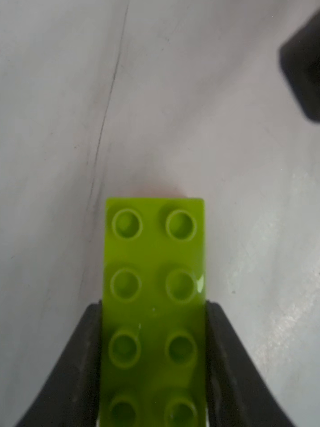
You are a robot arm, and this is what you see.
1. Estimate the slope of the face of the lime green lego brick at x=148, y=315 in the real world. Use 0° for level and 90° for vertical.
6°
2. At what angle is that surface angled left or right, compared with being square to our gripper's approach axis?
1° right
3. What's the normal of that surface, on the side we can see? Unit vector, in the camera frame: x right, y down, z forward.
x=0.03, y=-0.04, z=-1.00
